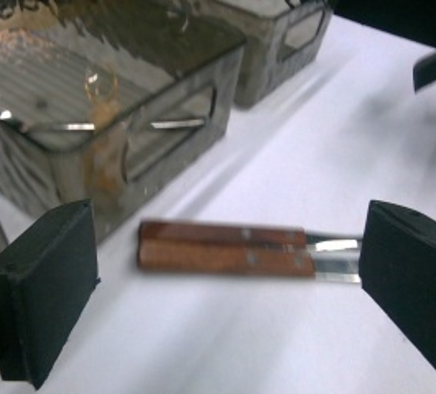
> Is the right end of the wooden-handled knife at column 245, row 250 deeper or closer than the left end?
deeper
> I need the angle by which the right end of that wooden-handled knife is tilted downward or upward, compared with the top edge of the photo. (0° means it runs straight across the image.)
down by 4 degrees
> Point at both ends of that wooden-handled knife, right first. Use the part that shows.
column 360, row 259 and column 138, row 242
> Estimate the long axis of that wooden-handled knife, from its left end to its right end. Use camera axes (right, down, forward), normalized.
x=0.97, y=0.10, z=0.22
